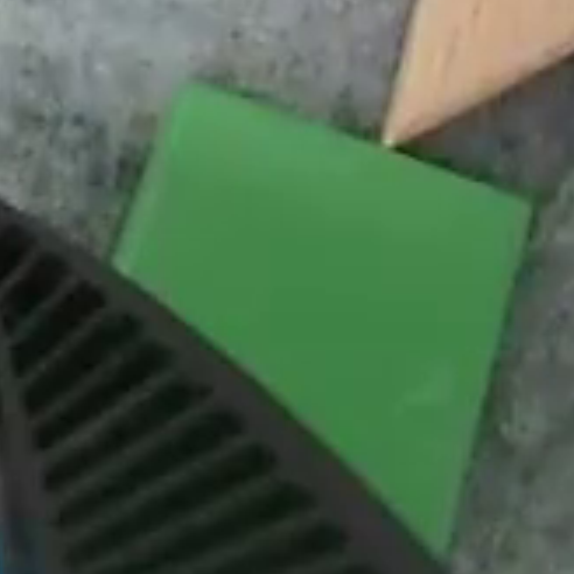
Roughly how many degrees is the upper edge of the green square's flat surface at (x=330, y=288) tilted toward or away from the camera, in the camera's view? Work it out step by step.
Normal (right, down, forward): x=0.18, y=-0.13, z=-0.98
Result: 8 deg away from the camera
